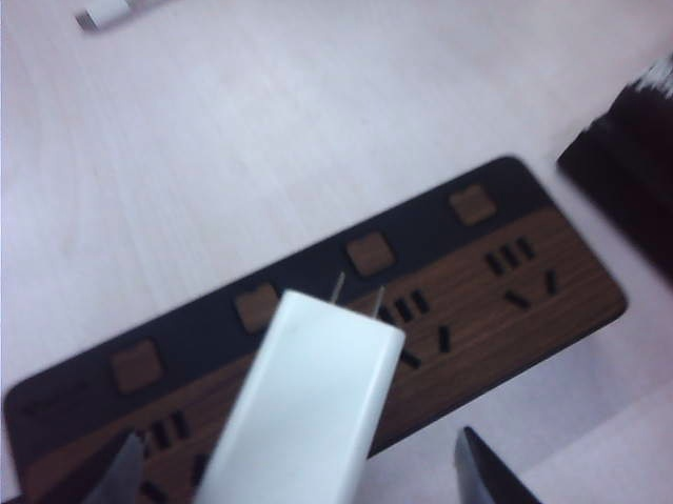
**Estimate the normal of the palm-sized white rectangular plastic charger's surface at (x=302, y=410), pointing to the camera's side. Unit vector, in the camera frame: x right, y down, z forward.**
[-0.05, -0.42, -0.91]

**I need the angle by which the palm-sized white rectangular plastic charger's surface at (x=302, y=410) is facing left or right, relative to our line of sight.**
Left by 7°

